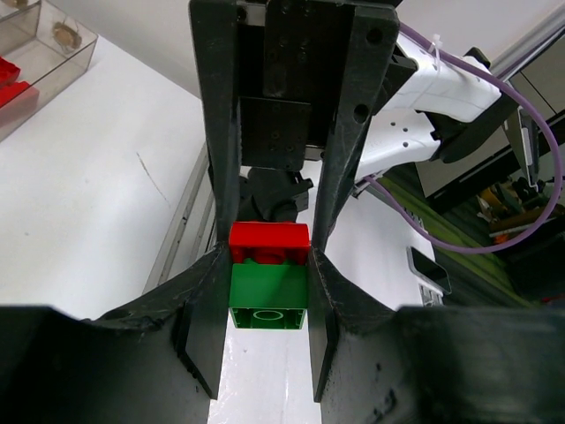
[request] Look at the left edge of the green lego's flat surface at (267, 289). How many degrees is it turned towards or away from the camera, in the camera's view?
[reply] 0°.
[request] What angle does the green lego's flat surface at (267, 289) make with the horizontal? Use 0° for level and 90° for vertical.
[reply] 41°.
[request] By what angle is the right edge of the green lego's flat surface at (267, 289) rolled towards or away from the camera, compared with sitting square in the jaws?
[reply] Away by 3°.
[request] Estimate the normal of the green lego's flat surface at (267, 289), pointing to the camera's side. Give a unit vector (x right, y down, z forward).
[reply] (0.05, -0.25, -0.97)
